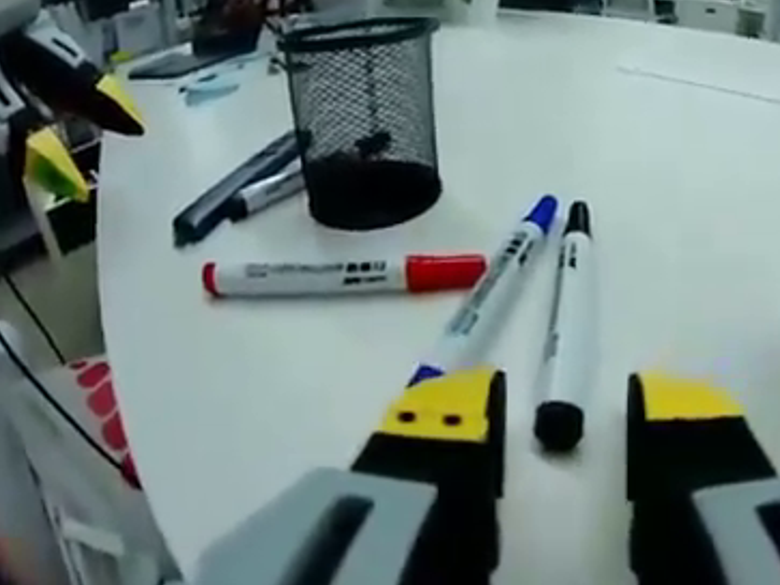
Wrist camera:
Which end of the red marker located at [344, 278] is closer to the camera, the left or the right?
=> right
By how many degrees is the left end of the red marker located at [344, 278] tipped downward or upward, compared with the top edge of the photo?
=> 2 degrees down
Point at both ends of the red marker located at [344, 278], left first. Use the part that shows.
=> [202, 279] and [487, 268]
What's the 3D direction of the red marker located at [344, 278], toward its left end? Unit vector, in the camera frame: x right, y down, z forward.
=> x=-0.98, y=0.08, z=0.17
